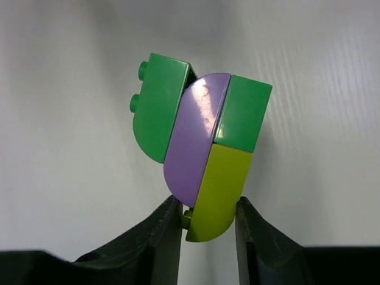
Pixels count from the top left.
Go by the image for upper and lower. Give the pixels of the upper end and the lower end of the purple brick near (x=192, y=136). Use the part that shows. (x=210, y=68) and (x=175, y=203)
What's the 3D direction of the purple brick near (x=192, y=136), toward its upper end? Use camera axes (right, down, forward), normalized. x=0.26, y=-0.97, z=-0.03
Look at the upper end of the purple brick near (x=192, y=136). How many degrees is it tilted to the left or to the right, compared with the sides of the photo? to the right by 15 degrees
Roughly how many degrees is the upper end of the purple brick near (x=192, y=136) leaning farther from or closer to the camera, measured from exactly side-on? closer to the camera by 1 degree
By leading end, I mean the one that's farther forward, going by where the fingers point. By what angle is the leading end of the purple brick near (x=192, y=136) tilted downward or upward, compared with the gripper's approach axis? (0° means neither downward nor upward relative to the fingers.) upward by 45 degrees
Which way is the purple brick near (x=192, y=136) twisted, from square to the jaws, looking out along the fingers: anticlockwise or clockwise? clockwise
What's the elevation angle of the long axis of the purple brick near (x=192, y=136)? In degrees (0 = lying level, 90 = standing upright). 3 degrees
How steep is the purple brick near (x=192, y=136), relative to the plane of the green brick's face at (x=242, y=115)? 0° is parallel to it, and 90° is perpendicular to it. 1 degree
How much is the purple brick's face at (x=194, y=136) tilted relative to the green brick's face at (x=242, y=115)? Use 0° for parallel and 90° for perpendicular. 3 degrees
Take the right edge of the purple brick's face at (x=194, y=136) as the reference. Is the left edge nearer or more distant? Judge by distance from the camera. more distant
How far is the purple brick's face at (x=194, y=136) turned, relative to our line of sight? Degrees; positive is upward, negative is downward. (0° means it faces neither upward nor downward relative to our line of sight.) 2
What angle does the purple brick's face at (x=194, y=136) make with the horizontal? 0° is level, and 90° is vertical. 3 degrees
